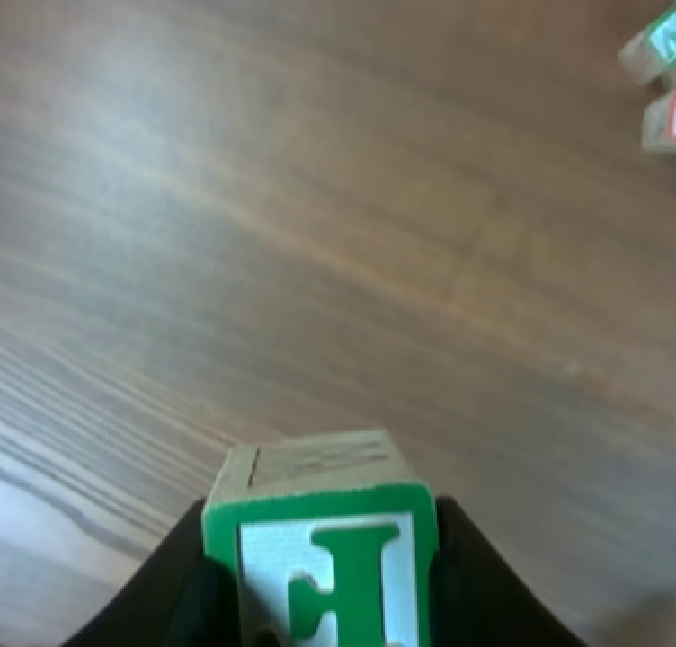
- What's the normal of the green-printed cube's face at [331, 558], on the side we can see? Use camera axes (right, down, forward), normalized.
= x=0.03, y=0.08, z=-1.00
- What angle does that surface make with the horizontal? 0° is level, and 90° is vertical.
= 2 degrees
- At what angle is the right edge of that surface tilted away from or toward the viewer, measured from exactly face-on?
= away by 1 degree
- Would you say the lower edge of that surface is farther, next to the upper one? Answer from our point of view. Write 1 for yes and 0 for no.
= 1
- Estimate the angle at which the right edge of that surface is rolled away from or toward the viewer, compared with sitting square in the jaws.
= away by 1 degree
